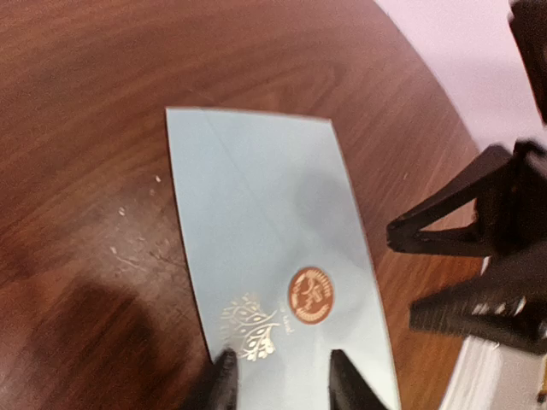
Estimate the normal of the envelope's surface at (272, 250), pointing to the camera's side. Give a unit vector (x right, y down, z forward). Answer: (0.50, -0.28, -0.82)
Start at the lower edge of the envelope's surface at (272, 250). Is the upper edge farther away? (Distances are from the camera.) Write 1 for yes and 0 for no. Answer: 1
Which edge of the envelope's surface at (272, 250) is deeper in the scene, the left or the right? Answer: The right edge.
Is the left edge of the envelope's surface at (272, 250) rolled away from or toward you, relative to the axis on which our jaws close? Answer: Toward me.
